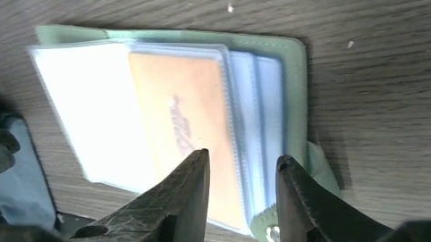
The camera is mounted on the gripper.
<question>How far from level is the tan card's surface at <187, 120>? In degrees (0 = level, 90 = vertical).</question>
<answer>1°.</answer>
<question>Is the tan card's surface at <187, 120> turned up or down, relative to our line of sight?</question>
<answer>Down.</answer>
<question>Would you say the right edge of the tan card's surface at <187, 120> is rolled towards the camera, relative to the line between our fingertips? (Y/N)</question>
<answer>Y</answer>
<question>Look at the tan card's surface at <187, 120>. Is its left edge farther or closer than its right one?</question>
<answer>Farther.</answer>
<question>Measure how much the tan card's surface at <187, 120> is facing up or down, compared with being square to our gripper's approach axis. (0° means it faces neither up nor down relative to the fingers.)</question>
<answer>Up by 22°.</answer>
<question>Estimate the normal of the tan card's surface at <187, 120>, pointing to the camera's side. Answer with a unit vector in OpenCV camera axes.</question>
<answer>[-0.58, 0.41, -0.70]</answer>
